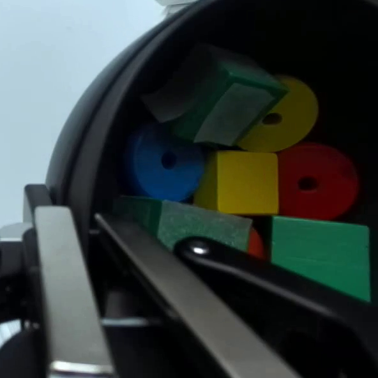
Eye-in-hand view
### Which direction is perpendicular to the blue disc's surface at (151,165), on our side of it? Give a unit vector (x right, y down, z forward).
(0.52, 0.02, -0.85)

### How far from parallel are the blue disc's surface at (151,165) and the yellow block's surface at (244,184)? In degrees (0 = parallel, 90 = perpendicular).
6°

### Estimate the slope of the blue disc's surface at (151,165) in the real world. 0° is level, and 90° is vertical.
16°

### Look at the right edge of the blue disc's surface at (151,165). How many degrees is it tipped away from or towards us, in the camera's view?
Away from us by 28°

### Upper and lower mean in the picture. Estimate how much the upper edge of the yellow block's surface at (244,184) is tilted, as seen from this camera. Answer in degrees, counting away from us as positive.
5

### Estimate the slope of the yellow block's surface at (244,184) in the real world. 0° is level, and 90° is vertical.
21°

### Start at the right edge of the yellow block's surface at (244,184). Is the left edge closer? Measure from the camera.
Yep

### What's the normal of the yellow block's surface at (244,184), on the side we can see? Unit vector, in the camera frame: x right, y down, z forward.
(0.49, -0.06, -0.87)

